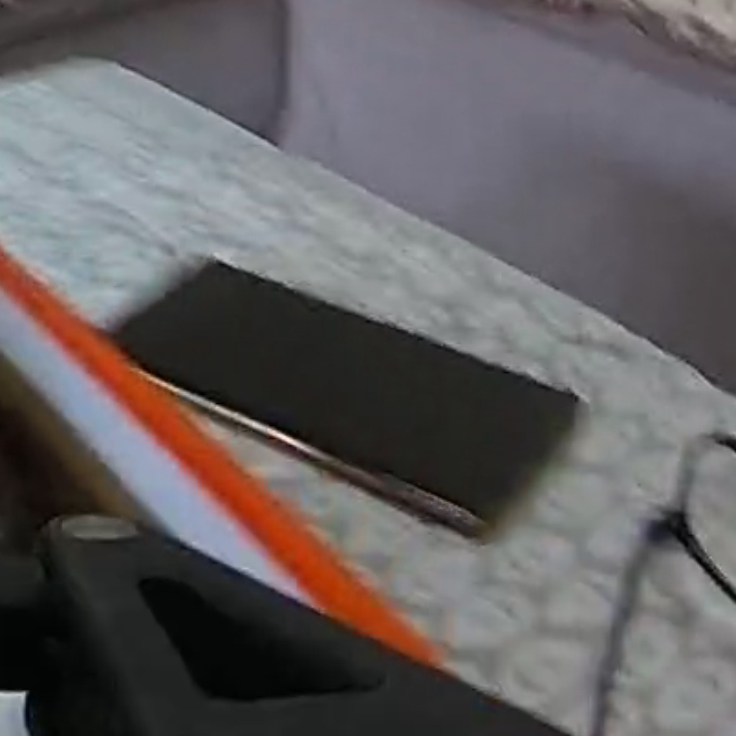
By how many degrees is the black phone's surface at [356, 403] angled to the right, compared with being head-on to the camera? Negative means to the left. 7
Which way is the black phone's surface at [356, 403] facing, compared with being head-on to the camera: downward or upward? Upward
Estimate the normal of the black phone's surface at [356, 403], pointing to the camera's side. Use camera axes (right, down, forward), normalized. (0.06, -0.83, -0.55)
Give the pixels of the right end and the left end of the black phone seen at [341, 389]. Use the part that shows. [552, 482] and [126, 297]
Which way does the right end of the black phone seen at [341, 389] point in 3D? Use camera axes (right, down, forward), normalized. (0.84, 0.34, -0.42)
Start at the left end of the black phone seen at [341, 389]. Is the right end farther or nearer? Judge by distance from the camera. Nearer
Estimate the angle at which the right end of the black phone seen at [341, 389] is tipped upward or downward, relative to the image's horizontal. 23° downward
